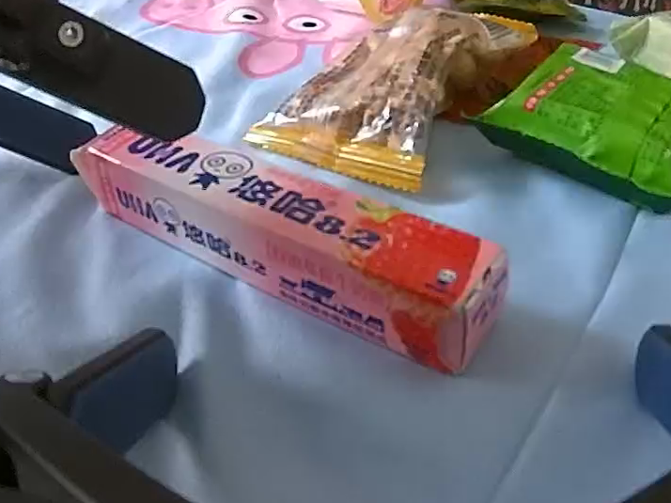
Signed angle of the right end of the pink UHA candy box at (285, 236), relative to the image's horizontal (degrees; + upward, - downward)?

-23

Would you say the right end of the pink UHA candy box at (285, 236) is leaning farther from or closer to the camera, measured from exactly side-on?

Closer to the camera.

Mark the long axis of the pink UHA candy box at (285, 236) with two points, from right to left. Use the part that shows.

(496, 320) and (76, 145)

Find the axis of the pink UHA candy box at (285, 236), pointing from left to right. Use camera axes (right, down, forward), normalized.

[0.81, 0.33, -0.48]

